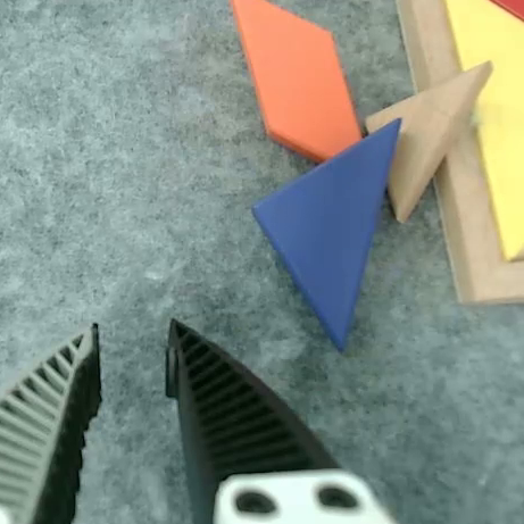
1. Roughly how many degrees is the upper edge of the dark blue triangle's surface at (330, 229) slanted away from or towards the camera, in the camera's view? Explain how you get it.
Normal (right, down, forward): (0.02, -0.07, -1.00)
Result: Away from the camera by 8°.
